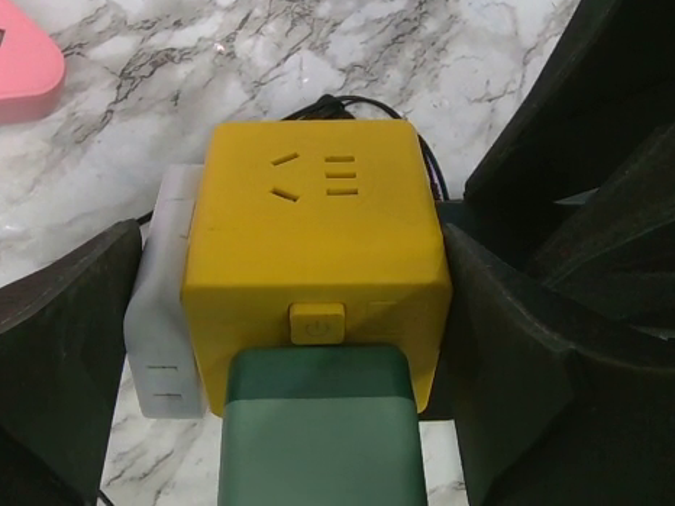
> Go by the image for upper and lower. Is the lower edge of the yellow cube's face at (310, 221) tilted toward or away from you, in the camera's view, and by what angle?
43 degrees toward
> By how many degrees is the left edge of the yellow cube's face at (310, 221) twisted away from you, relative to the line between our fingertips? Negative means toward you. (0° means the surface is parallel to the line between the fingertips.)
1
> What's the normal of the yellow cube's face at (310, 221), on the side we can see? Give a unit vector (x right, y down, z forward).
(0.02, -0.64, -0.77)
